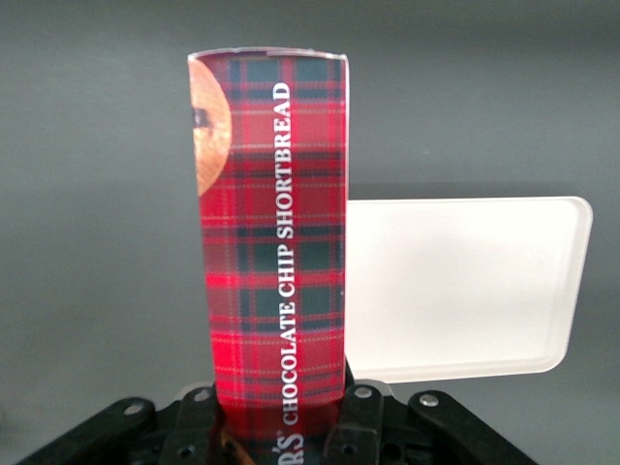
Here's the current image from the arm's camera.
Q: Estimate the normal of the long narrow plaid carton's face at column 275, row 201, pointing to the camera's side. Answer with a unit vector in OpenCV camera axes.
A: (0.06, 0.22, -0.97)
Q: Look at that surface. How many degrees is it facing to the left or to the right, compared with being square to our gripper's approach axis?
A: To the right by 3°.
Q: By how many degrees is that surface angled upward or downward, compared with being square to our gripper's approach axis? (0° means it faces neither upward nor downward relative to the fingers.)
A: Downward by 4°.
